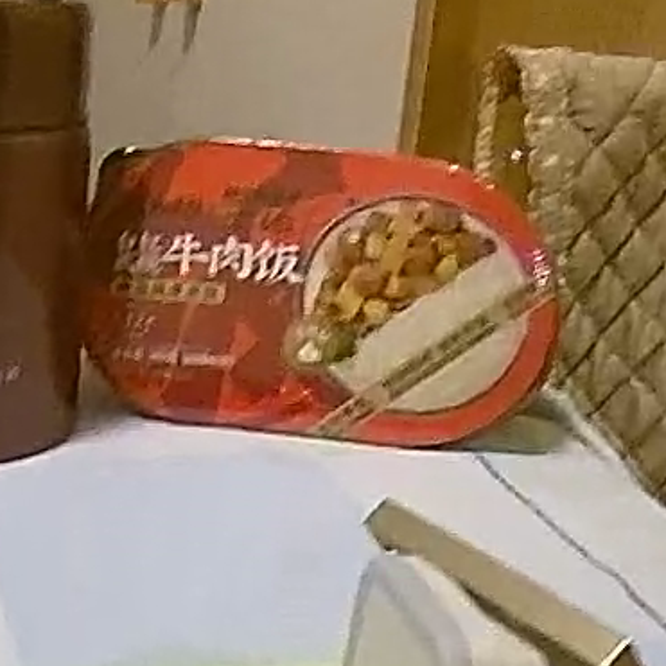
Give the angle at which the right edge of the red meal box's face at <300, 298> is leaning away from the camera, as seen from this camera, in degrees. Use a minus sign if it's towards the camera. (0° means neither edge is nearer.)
-3

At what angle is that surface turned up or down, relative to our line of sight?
3° up

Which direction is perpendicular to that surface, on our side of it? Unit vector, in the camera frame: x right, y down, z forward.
x=-0.03, y=-0.02, z=-1.00

